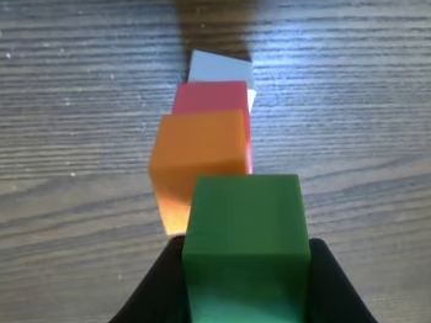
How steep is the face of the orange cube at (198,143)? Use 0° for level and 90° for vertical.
84 degrees
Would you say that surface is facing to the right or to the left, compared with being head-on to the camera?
to the left
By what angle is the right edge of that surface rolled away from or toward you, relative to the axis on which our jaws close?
6 degrees toward me
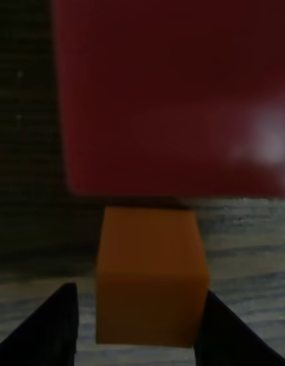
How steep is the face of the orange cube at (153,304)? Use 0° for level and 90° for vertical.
6 degrees
